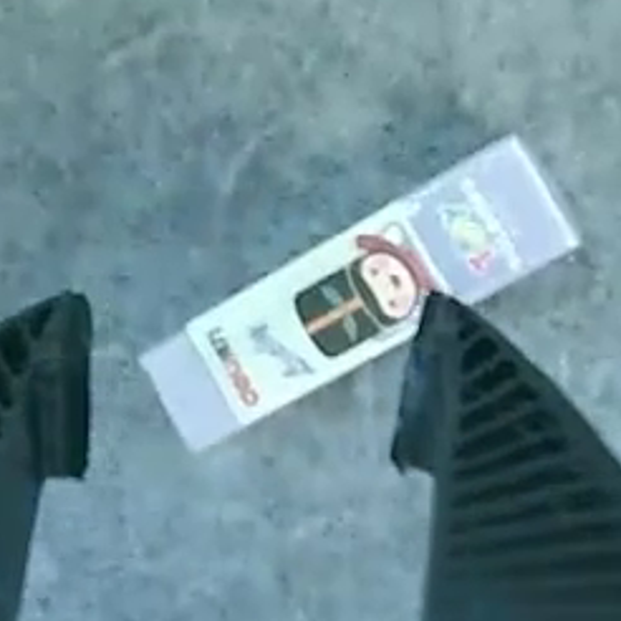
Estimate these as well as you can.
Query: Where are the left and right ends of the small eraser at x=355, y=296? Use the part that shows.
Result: x=168, y=412 and x=547, y=179
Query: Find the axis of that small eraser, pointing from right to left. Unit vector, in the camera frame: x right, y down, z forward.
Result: x=-0.83, y=0.52, z=0.21
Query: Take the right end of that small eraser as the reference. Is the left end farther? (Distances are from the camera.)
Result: Yes.
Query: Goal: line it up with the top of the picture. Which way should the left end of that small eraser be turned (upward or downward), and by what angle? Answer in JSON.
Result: {"turn": "up", "degrees": 32}
